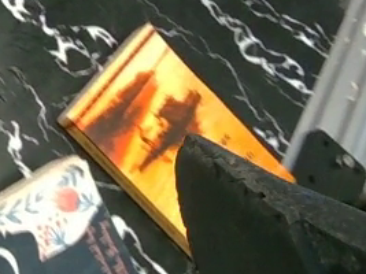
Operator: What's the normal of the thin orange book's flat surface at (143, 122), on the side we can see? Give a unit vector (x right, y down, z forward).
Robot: x=0.59, y=-0.16, z=-0.79
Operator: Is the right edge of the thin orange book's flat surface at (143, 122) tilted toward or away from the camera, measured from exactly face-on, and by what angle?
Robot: Away from the camera by 34 degrees
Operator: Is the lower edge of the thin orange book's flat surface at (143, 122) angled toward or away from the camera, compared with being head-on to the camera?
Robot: Toward the camera
